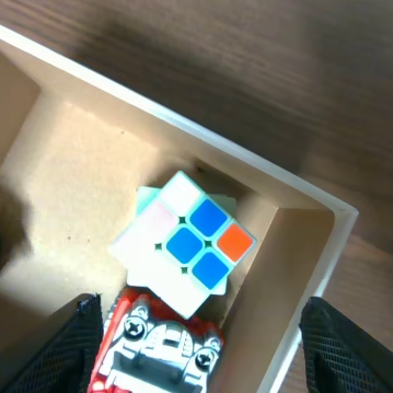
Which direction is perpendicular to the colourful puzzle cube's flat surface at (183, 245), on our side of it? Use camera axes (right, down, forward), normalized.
x=0.07, y=0.00, z=-1.00

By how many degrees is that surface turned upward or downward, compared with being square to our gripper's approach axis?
Upward by 25°

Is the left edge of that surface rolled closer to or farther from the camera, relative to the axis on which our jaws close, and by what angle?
Closer to the camera by 5°

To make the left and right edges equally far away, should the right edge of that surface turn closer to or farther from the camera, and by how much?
Turn it closer to the camera by 2°

